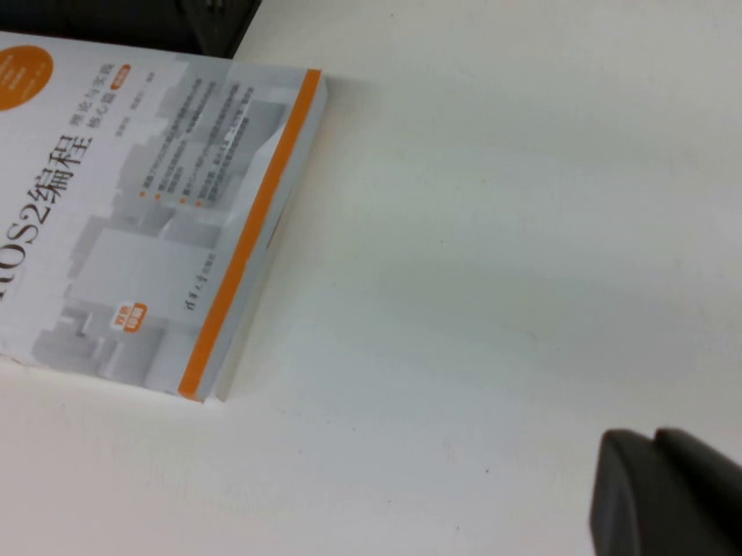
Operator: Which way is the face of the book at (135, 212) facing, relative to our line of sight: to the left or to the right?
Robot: Left.
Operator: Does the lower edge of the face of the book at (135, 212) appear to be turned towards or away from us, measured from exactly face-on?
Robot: Towards.
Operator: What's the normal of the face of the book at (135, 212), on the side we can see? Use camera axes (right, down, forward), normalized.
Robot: [-0.12, -0.47, -0.88]
